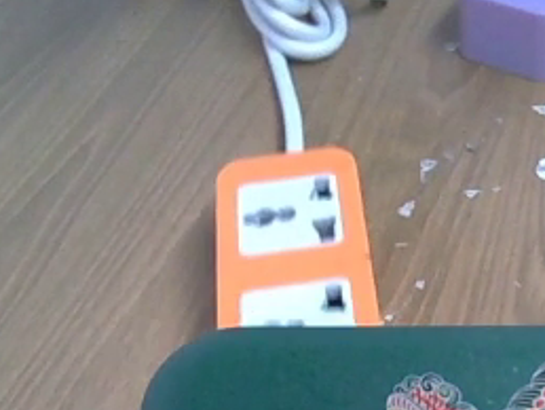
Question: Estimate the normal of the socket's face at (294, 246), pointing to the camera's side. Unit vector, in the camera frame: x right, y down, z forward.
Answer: (-0.20, -0.73, -0.65)

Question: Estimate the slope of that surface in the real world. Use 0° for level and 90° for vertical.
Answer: 1 degree

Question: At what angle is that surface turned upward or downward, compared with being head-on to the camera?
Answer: 45 degrees up

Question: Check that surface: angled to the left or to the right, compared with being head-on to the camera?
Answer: left

